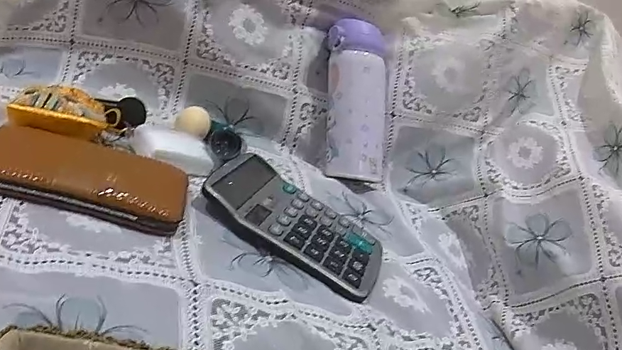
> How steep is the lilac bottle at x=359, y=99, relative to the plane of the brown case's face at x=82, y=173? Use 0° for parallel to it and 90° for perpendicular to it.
54 degrees.
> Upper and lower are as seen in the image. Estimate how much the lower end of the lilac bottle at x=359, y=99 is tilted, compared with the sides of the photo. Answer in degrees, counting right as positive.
-2
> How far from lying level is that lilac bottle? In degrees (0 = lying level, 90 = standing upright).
54 degrees.
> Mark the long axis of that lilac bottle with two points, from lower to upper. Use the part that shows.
x=355, y=180 and x=359, y=19
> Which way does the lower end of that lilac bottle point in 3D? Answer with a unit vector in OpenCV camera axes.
[-0.09, 0.99, -0.06]
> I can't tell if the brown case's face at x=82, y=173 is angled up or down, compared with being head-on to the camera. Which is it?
Up.
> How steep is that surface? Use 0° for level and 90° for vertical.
3 degrees.
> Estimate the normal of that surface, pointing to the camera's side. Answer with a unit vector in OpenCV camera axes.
[0.47, -0.80, -0.37]
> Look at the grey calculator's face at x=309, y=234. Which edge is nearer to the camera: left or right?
Left.
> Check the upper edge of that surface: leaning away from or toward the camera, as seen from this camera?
Away.
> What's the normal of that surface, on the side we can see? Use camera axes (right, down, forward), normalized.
[0.47, -0.81, -0.36]
